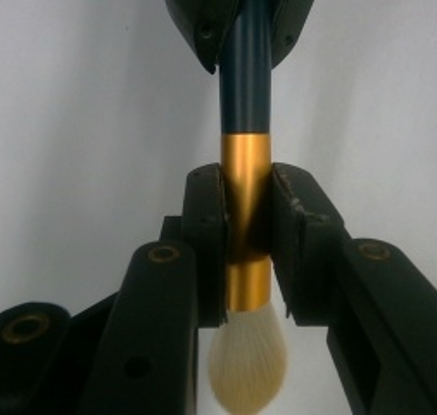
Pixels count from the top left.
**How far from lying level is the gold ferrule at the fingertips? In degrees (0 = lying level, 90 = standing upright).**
10 degrees.

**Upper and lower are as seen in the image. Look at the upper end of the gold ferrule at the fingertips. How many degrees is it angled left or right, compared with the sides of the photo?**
Left by 2 degrees.

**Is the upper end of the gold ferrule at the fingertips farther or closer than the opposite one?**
Closer.

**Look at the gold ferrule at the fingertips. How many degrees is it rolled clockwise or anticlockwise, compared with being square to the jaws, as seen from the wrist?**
Anticlockwise by 4 degrees.

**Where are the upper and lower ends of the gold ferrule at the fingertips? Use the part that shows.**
244,133 and 251,310

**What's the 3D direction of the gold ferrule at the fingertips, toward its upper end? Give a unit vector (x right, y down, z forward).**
x=-0.06, y=-0.98, z=-0.20

